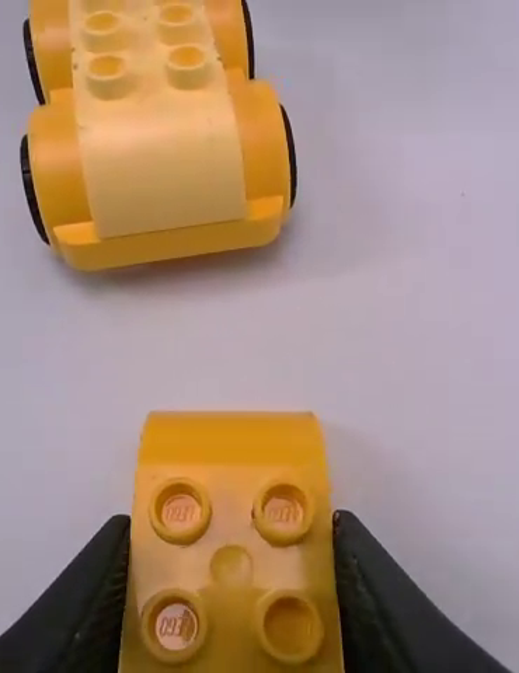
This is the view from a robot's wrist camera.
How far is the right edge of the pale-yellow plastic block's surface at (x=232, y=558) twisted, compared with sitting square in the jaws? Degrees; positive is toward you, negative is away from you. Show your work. Normal (right, down, forward): [0.03, -0.50, -0.86]
Line between the fingertips: [1.00, -0.01, 0.05]
Result: 0
